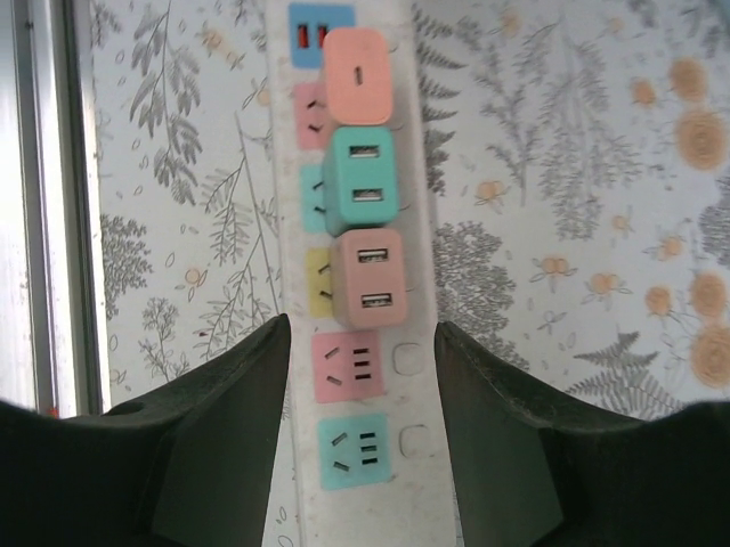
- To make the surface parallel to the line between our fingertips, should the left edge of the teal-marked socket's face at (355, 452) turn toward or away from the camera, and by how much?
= turn it 10° away from the camera
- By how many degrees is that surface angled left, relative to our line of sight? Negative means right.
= -9
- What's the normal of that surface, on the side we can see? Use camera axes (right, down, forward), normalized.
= [0.17, -0.04, -0.98]
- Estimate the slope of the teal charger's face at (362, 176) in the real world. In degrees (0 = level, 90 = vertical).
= 1°
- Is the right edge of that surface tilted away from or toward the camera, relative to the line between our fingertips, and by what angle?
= 9° away from the camera
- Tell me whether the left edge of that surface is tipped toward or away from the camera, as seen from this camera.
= toward the camera
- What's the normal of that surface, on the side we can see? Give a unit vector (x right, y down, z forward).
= [0.15, -0.06, -0.99]
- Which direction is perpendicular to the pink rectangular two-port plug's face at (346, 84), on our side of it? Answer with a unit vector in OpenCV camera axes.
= [0.17, -0.07, -0.98]
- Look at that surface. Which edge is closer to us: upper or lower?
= the lower edge
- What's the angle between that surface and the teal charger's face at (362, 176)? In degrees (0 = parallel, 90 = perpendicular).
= 1°
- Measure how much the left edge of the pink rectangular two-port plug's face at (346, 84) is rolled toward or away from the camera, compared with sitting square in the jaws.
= 11° toward the camera
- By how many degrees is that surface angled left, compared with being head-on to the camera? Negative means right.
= -9
